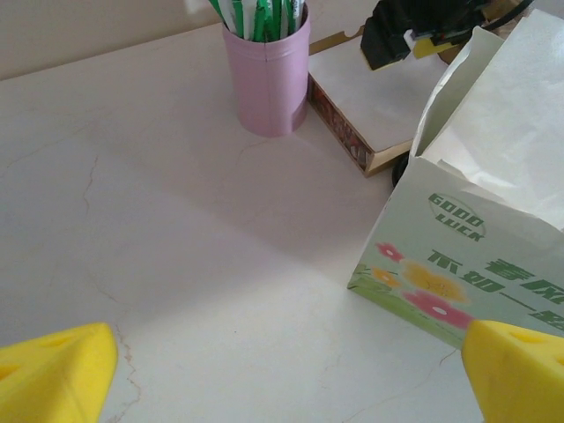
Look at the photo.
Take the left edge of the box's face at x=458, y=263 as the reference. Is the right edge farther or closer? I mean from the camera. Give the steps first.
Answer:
Normal (right, down, forward): [-0.56, 0.76, -0.33]
Result: closer
